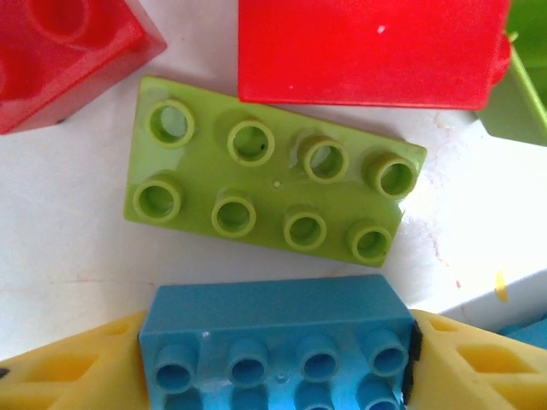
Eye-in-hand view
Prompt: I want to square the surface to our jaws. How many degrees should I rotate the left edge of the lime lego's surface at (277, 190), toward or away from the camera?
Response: Turn it 5 degrees away from the camera

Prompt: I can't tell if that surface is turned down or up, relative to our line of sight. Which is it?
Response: Down

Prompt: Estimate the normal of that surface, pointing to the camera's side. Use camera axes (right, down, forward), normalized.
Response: [0.08, 0.33, -0.94]

